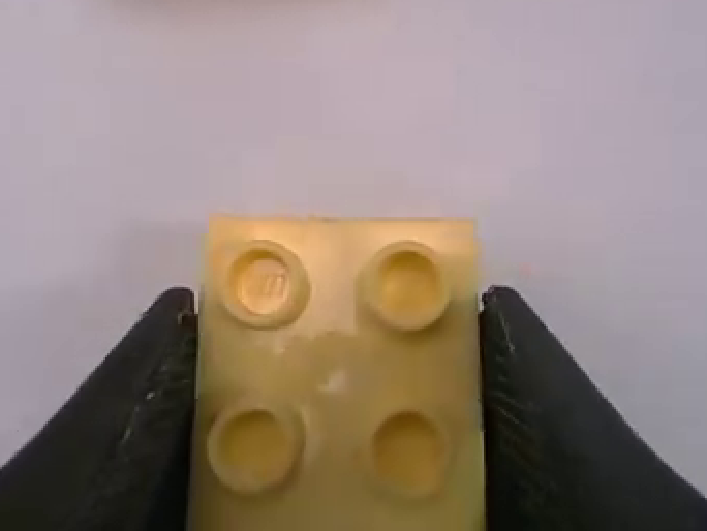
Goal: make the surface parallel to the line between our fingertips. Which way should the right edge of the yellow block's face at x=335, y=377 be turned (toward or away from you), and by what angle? Turn it away from me by 6 deg.
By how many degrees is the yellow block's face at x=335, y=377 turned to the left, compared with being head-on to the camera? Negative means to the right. 5
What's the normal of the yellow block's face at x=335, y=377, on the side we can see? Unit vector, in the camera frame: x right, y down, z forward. [-0.07, -0.16, -0.98]
